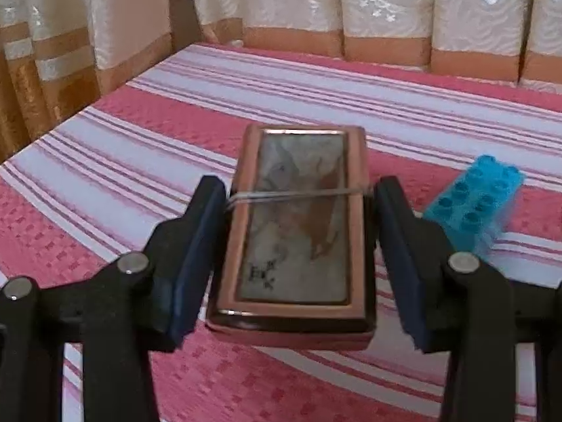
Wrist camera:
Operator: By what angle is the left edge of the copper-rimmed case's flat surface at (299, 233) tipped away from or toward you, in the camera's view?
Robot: away by 1°
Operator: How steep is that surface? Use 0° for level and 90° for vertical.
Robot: 11°
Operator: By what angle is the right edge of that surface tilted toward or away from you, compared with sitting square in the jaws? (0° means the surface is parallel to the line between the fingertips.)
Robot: toward by 2°
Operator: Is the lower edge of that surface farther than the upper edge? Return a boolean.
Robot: false
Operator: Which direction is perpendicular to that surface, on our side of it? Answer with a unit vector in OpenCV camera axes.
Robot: (-0.05, -0.57, -0.82)
